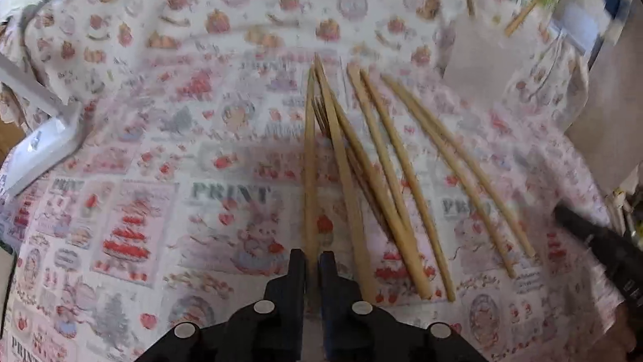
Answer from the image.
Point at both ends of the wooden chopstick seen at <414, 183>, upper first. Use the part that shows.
<361, 69> and <451, 301>
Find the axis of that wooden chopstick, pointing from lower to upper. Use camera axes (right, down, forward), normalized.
(-0.14, -0.81, 0.57)
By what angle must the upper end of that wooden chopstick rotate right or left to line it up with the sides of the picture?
Turn it 21 deg right.
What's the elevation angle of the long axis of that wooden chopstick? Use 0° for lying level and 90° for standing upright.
0 deg.
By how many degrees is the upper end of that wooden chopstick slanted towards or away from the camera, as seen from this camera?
37 deg away.
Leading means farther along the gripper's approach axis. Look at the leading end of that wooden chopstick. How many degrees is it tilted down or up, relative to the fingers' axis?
41 deg up.
